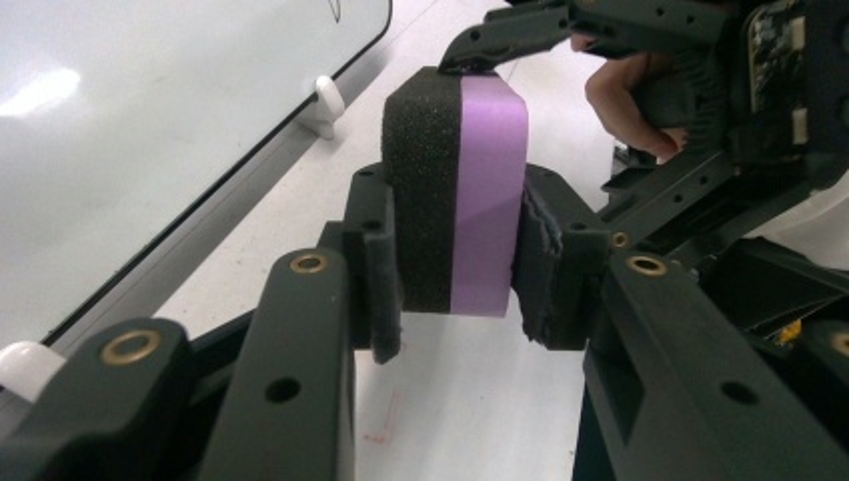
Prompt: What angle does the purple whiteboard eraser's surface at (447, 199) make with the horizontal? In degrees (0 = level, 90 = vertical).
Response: 56°

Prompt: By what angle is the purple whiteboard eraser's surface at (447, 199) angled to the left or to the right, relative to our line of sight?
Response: 0°

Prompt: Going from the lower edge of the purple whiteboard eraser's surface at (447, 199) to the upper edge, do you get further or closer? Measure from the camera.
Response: closer

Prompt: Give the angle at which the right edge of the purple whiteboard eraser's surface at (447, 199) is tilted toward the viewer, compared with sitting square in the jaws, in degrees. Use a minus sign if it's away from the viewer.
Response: 3

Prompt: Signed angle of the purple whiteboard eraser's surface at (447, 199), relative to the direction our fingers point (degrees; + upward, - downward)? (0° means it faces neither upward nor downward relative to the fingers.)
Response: 1

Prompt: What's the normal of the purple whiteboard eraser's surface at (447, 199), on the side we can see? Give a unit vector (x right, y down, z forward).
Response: (-0.06, 0.28, -0.96)

